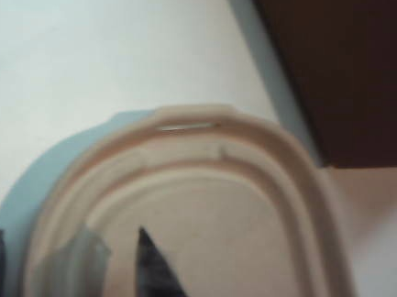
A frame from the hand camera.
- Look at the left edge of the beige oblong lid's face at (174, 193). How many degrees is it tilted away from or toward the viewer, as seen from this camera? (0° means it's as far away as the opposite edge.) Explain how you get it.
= Normal (right, down, forward): x=0.61, y=-0.02, z=-0.79
Result: toward by 35°
